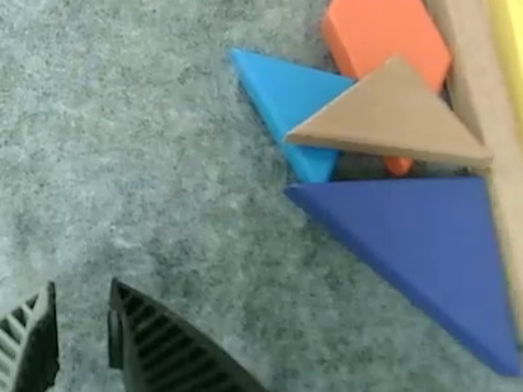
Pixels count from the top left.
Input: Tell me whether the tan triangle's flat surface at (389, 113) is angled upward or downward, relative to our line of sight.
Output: upward
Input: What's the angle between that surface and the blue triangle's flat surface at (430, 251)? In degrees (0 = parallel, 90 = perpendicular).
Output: 4 deg
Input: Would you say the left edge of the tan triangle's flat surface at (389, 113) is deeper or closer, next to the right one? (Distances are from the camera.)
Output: closer
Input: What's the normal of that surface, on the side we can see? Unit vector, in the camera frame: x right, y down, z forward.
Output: (0.20, -0.31, -0.93)
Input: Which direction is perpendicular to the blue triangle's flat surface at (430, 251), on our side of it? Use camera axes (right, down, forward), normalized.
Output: (0.24, -0.26, -0.93)
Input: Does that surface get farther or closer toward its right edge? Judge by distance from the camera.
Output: farther
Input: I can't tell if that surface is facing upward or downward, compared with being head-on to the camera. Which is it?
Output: upward
